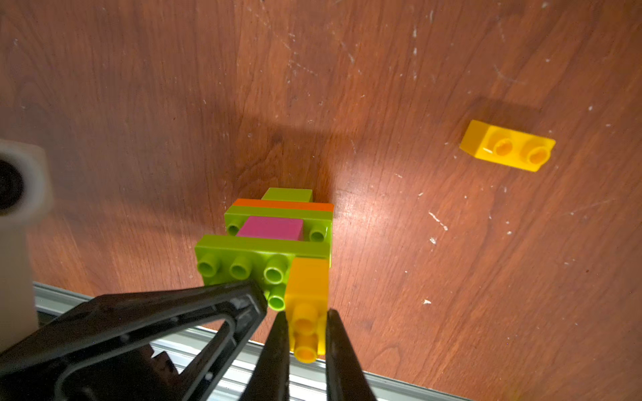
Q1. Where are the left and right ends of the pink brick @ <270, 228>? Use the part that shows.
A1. <237, 226> and <303, 229>

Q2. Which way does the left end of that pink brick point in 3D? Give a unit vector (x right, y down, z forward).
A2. [-1.00, -0.03, 0.03]

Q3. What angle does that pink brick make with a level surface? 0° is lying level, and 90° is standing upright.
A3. 4°

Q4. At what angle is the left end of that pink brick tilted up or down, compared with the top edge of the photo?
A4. 3° up

